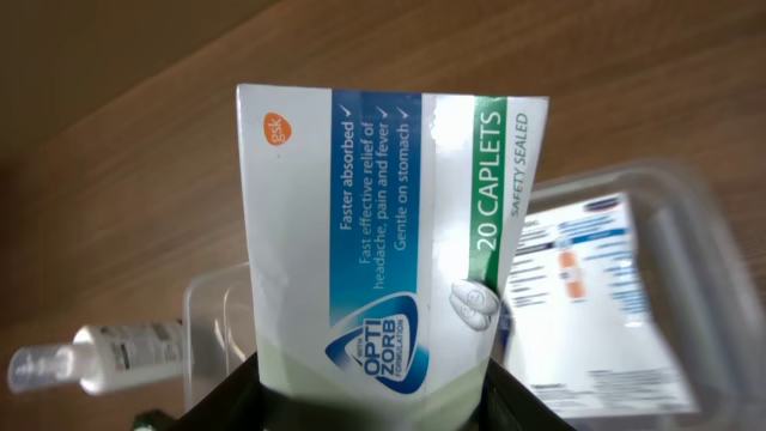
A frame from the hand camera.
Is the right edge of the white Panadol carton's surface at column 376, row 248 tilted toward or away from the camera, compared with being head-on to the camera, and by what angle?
toward by 1 deg
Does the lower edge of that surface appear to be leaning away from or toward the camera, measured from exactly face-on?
away
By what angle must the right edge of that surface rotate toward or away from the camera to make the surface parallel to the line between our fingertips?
0 deg
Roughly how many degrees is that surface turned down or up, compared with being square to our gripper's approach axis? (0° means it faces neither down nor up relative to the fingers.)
up by 18 deg
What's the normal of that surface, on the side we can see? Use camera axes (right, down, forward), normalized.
(-0.01, 0.11, -0.99)
